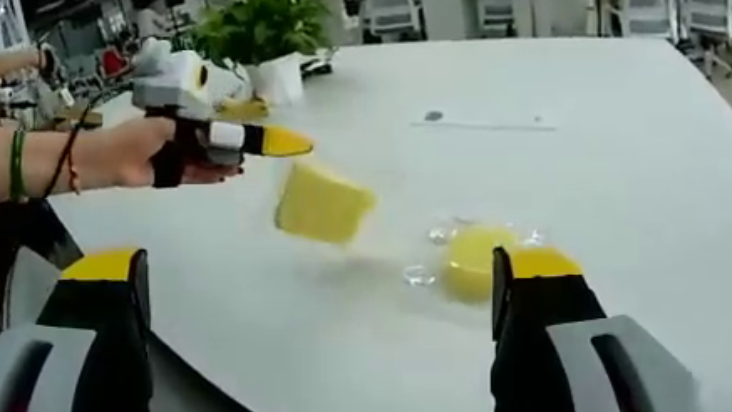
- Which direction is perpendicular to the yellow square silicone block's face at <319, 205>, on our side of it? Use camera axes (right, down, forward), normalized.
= [0.21, 0.17, -0.96]
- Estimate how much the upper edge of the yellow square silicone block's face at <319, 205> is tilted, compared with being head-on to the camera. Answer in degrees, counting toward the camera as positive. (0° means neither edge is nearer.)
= 10
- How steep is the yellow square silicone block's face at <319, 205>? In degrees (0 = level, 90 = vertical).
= 64°.
